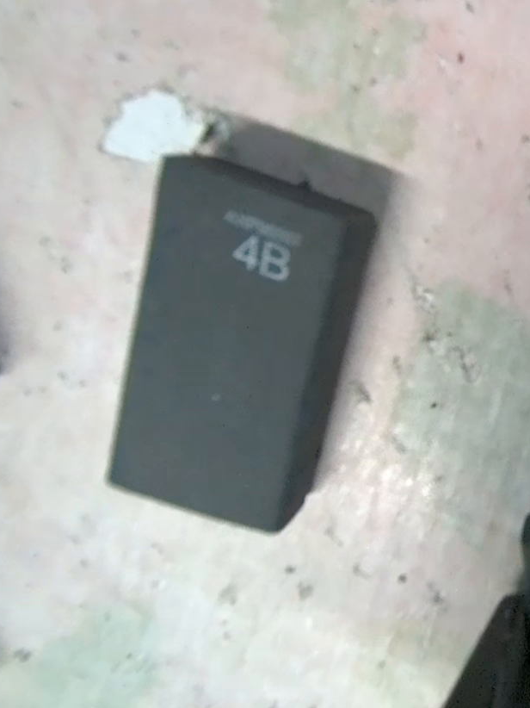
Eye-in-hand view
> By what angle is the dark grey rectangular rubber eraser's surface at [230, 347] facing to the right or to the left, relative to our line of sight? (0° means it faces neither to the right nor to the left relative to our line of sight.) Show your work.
Normal (right, down, forward): [-0.41, 0.29, -0.87]
Result: to the left by 28 degrees
